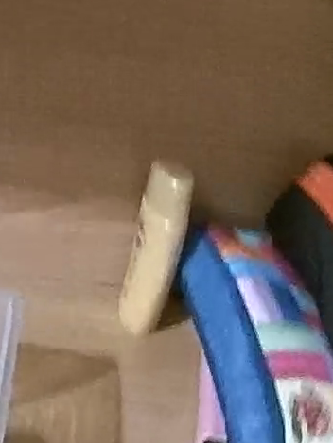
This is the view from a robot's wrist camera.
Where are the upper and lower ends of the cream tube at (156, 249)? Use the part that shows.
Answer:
(176, 163) and (131, 333)
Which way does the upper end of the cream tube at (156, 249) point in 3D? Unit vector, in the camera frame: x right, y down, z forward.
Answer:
x=0.24, y=-0.86, z=-0.44
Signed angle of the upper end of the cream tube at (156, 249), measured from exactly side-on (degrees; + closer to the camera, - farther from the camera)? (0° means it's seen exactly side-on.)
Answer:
29
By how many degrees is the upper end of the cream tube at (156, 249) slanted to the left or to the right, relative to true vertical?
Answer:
0°.
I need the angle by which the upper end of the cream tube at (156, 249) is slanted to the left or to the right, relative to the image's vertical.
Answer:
15° right.
